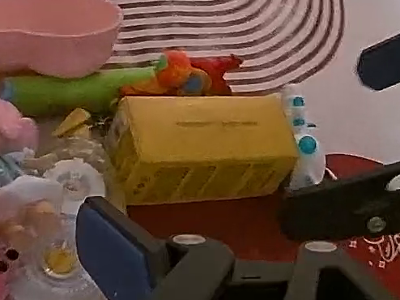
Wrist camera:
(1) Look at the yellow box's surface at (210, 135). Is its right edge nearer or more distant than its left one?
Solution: More distant.
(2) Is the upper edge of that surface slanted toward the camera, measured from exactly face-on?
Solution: No.
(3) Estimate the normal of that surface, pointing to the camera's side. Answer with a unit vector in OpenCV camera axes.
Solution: (0.38, -0.53, -0.76)
